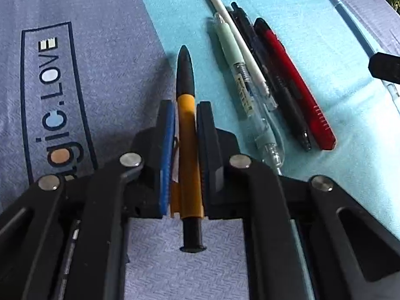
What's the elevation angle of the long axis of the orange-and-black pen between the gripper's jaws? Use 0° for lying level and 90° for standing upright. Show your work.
Ends: upper <183, 45>; lower <194, 252>
Axis, lower to upper (right, down, forward): (-0.07, -0.86, 0.50)
Up: (0.24, -0.33, -0.91)
Result: 10 degrees

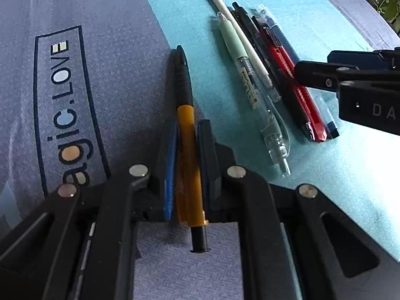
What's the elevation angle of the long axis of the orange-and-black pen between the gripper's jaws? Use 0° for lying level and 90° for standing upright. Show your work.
Ends: upper <180, 45>; lower <197, 253>
Axis, lower to upper (right, down, forward): (-0.10, -0.91, 0.39)
Up: (0.21, -0.31, -0.93)
Result: 6 degrees

